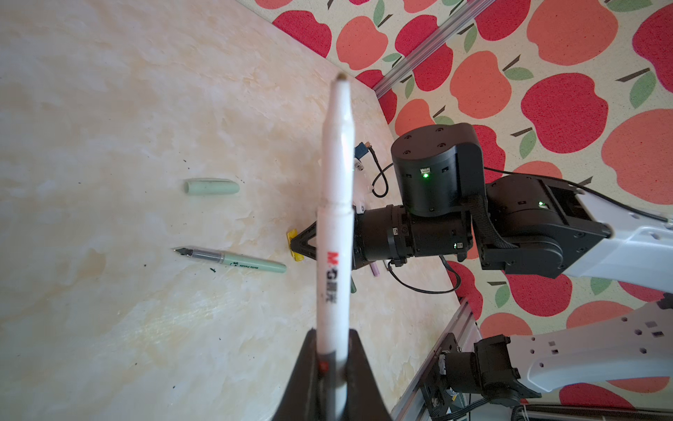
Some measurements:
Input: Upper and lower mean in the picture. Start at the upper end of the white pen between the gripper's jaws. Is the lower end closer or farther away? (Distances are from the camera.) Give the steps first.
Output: Ends: lower column 329, row 420; upper column 340, row 73
Axis, upper to lower (right, down, forward): x=-0.03, y=0.97, z=0.25
Result: Farther away
